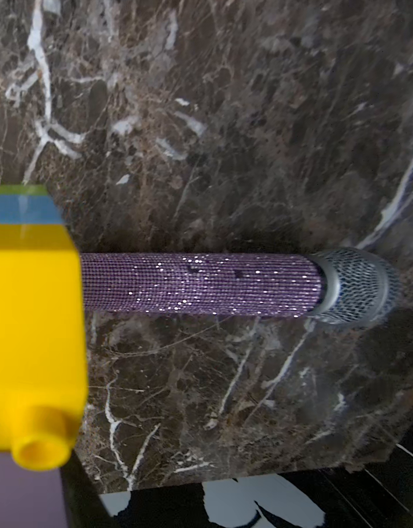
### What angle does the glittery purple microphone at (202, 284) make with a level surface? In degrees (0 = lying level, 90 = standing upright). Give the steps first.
Ends: right (399, 287); left (81, 282)
Axis, left to right (right, down, forward): [0.81, 0.02, 0.58]
Up: [0.54, 0.46, -0.70]
Result: 2 deg

